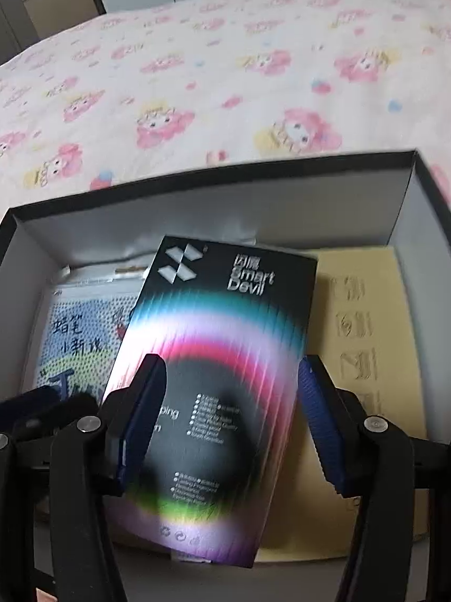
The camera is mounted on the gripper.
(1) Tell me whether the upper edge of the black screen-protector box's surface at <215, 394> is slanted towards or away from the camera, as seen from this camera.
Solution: away from the camera
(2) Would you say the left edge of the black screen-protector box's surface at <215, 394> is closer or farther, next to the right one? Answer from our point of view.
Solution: farther
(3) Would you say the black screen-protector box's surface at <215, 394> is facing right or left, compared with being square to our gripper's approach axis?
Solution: left
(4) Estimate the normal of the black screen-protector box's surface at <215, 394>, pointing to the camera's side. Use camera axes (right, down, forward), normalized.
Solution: x=-0.14, y=-0.42, z=-0.90
